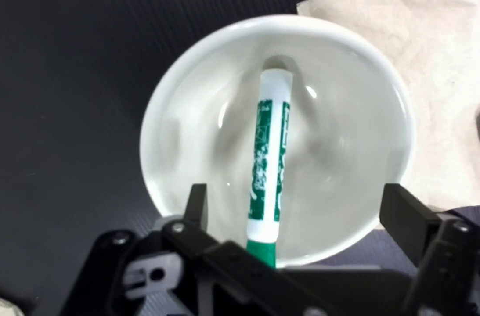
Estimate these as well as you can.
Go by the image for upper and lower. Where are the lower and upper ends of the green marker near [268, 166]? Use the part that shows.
[259, 265] and [277, 68]
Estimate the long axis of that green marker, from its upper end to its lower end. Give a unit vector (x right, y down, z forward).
(-0.09, 1.00, 0.01)
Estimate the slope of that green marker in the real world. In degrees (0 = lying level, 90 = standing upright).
25 deg
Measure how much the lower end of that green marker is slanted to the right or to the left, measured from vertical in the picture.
5 deg to the left
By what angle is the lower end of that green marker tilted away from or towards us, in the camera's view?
2 deg away from us
